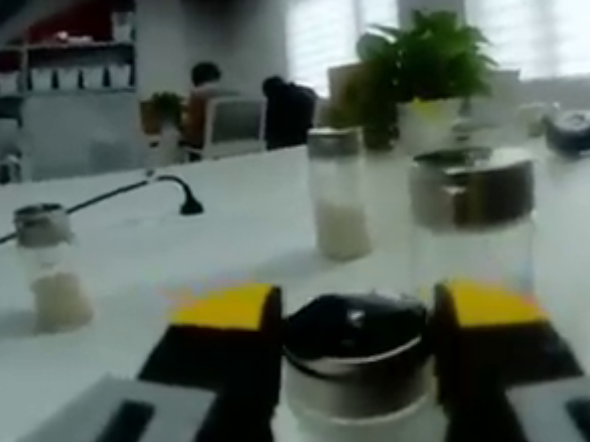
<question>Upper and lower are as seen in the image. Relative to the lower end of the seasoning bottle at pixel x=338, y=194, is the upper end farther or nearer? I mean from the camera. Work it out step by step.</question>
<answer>Ends: upper x=333, y=128; lower x=344, y=260
Axis, lower to upper (right, down, forward): (-0.09, -0.95, -0.31)
Result: nearer</answer>
